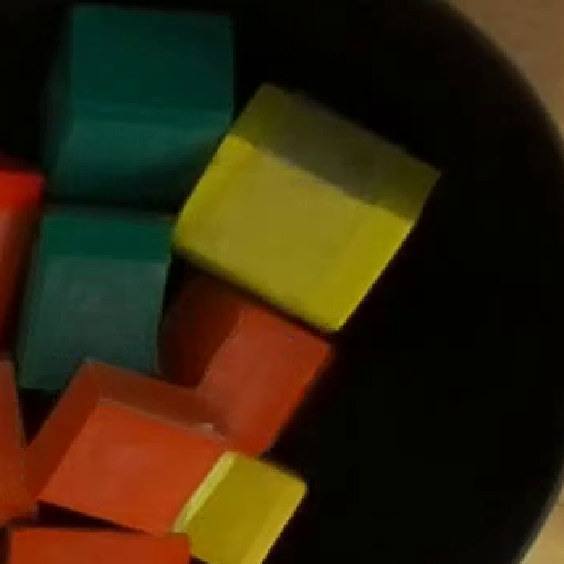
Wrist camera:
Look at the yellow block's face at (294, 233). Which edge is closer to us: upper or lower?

upper

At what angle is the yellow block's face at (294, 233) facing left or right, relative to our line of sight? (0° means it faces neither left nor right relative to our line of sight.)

left by 2 degrees

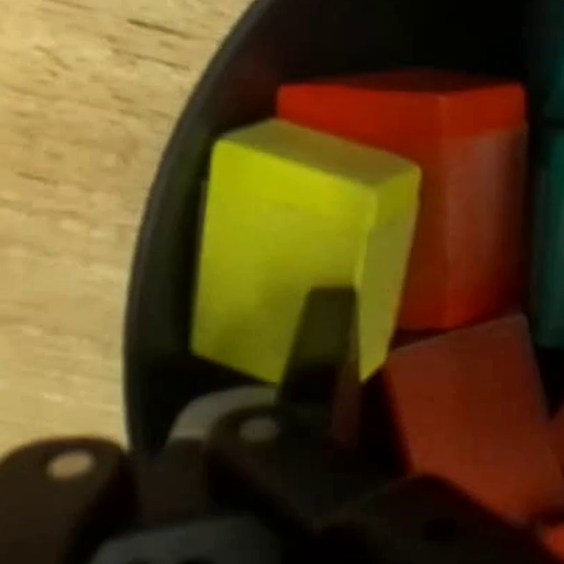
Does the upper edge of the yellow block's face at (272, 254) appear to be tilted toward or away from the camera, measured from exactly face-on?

toward

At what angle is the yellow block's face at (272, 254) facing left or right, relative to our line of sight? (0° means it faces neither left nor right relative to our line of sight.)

left by 26 degrees

